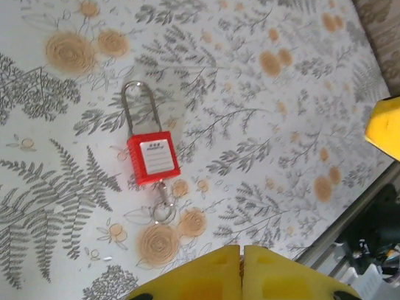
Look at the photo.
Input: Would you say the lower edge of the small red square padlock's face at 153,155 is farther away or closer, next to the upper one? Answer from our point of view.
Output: Closer.
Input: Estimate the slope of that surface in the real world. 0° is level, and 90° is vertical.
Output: 1 deg.
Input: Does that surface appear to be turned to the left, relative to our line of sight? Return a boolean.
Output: False
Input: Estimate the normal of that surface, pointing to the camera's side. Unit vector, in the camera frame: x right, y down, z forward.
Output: (0.46, -0.24, -0.86)
